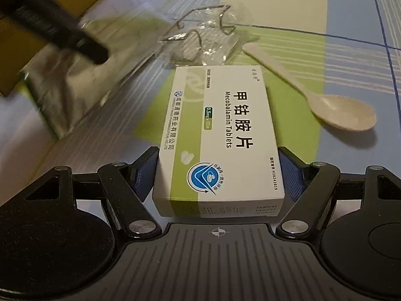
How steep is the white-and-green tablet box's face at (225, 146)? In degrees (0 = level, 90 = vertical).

4°.

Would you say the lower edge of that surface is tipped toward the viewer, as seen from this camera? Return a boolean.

True

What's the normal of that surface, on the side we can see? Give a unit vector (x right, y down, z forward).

x=-0.11, y=-0.52, z=-0.84

